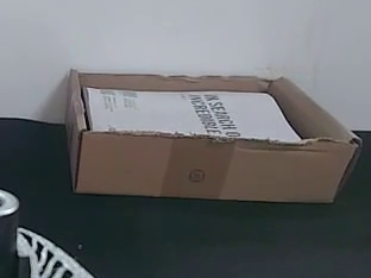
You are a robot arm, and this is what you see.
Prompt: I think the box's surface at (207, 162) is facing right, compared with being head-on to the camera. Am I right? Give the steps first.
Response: Normal (right, down, forward): (0.24, 0.48, -0.84)
Result: Yep.

